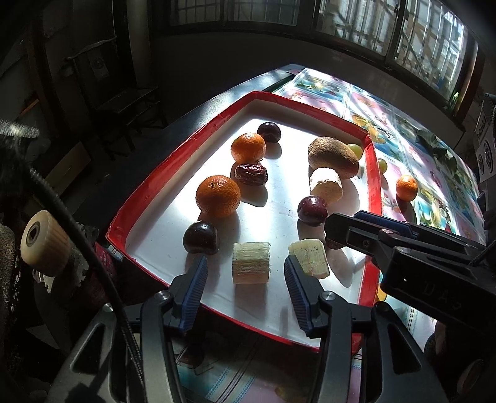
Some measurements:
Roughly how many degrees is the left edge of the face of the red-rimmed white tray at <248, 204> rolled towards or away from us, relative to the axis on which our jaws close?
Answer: Towards by 3 deg.
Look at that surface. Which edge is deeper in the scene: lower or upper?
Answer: Upper.
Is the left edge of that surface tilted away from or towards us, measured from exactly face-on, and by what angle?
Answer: Towards by 5 deg.
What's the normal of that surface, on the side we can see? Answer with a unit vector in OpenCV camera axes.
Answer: x=0.07, y=-0.58, z=-0.81
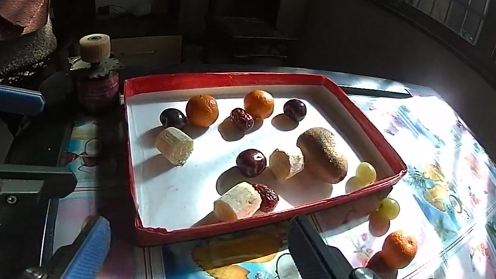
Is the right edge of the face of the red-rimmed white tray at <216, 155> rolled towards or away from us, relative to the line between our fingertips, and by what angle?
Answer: Away by 5 deg.
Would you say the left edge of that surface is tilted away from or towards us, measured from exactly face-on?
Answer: Towards.
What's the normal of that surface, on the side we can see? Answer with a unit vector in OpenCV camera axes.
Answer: x=0.22, y=-0.73, z=-0.64
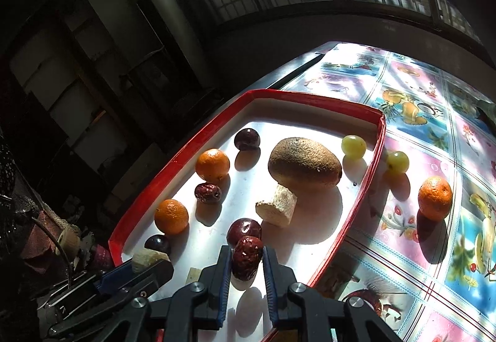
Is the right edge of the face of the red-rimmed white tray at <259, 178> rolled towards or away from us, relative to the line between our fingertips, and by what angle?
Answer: Towards by 20 deg.
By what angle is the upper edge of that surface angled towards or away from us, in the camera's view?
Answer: Away by 40 deg.
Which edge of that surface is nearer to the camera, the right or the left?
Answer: Right.
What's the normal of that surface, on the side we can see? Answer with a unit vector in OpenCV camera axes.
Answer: x=-0.34, y=-0.64, z=-0.69
